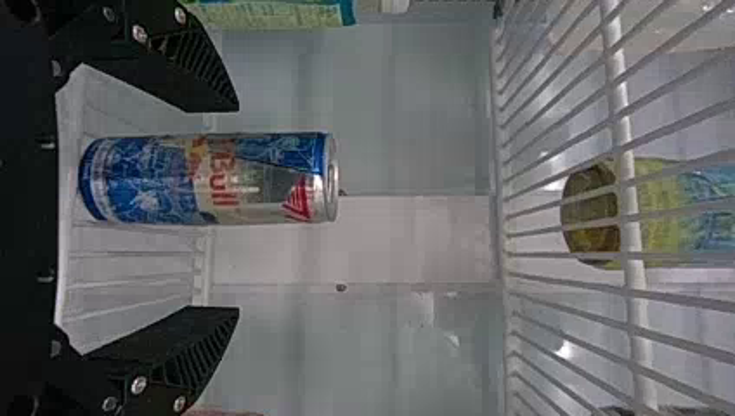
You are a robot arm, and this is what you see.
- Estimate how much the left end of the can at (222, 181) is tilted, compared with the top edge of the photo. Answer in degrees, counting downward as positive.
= 1
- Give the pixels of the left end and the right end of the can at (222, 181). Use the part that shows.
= (79, 184) and (336, 178)
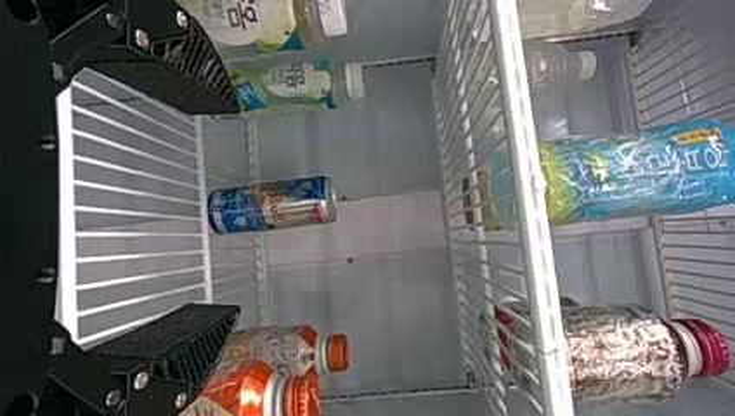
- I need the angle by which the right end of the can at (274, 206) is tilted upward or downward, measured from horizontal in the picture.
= 9 degrees upward
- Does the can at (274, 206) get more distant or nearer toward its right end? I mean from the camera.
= nearer
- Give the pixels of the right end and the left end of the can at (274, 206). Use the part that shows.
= (335, 196) and (209, 216)
